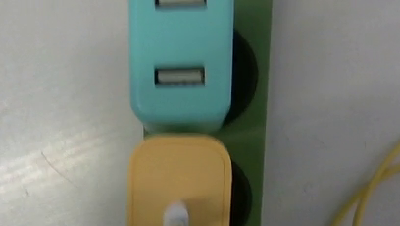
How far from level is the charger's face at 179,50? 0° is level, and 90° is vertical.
4°

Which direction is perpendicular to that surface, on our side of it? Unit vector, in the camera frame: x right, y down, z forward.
(0.04, -0.05, -1.00)

